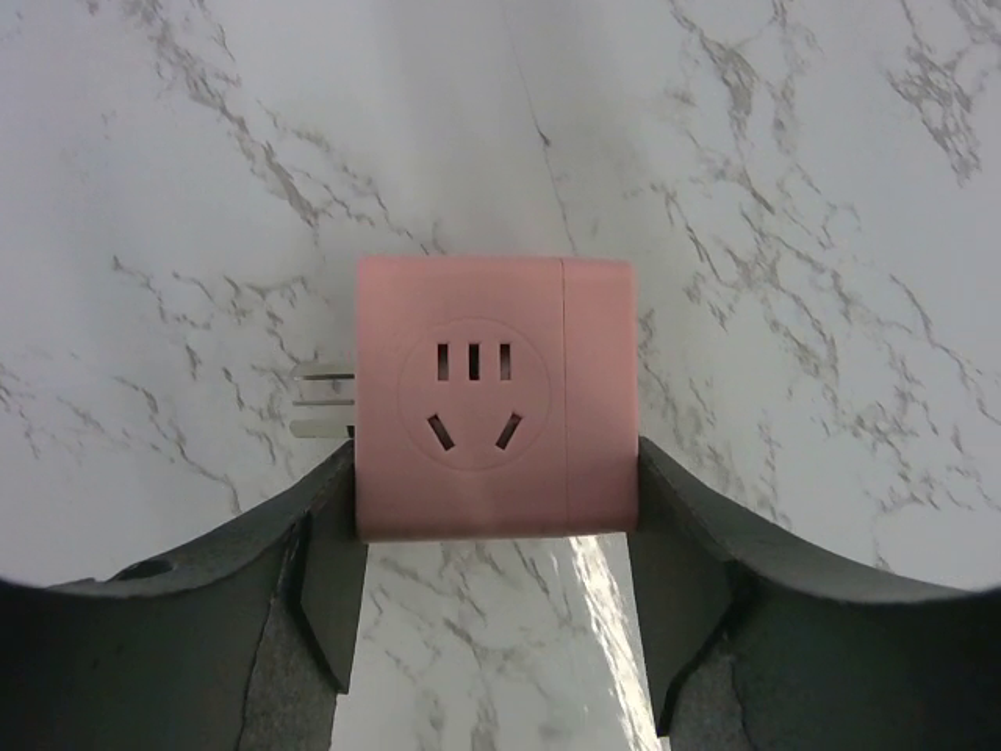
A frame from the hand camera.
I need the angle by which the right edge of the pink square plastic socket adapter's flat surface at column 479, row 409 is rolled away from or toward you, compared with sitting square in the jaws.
Away by 5 deg
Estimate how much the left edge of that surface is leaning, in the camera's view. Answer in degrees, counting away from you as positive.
-2
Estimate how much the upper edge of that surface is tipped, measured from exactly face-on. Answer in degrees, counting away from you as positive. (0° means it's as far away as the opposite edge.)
1
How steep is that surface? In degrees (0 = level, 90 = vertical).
6 deg
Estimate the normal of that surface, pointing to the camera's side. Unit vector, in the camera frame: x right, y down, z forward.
[0.07, -0.08, -0.99]
